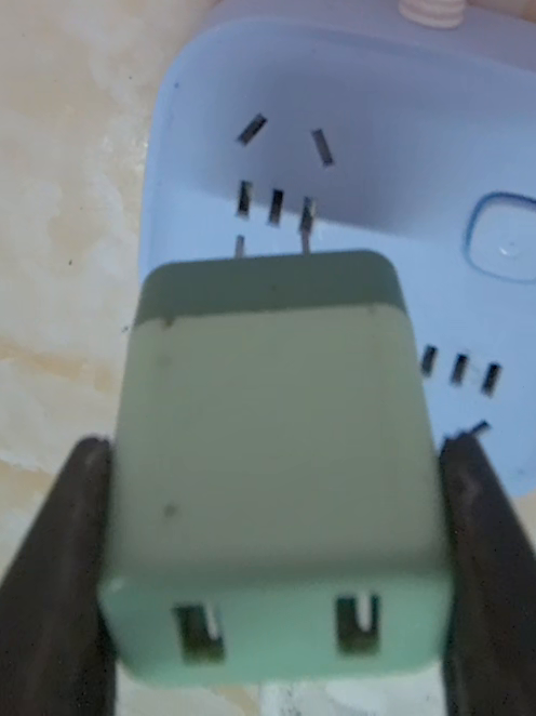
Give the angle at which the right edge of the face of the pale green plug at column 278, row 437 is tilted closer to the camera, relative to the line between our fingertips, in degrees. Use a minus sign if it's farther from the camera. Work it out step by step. Normal (right, down, forward): (-0.09, -0.62, -0.78)
Line between the fingertips: (1.00, -0.01, 0.01)
Result: 5
